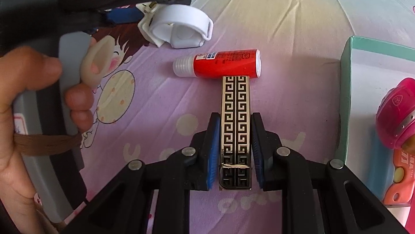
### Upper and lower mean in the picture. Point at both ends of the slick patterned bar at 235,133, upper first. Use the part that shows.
234,76 and 236,189

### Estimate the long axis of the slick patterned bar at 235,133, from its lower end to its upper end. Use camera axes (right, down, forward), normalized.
(0.05, -0.95, 0.30)

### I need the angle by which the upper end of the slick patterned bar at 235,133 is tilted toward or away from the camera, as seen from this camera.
Away by 14 deg

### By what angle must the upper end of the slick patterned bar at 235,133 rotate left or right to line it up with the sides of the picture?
Turn it right by 1 deg

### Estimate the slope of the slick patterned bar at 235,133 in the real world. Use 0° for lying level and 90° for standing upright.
1 deg

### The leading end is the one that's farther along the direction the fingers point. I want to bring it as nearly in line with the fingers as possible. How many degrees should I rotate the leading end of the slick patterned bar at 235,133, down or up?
Turn it down by 43 deg

